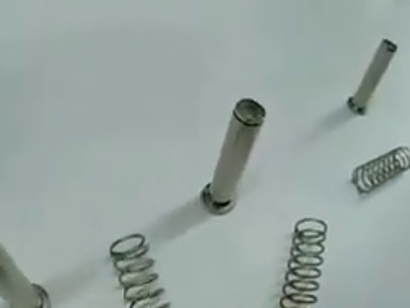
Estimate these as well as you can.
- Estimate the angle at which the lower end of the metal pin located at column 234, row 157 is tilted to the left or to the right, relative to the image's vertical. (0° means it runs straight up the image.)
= Left by 20°.
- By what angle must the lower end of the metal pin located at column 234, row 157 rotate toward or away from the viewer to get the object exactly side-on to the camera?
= Turn it toward the viewer by 49°.
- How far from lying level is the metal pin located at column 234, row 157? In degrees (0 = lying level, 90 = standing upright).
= 90°.
